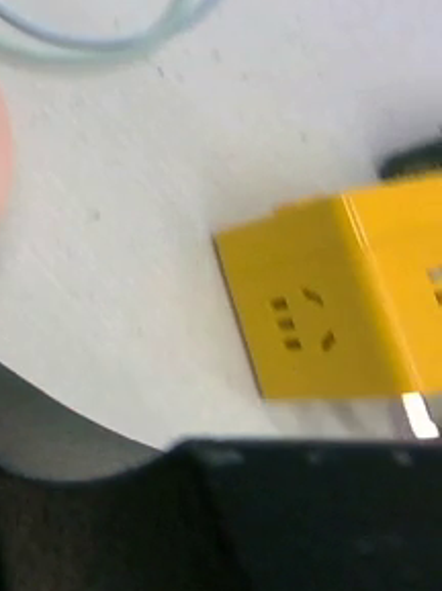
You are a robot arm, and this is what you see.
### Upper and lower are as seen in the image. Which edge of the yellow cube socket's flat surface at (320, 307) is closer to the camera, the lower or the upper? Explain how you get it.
Normal (right, down, forward): x=-0.77, y=0.19, z=-0.61
Result: upper

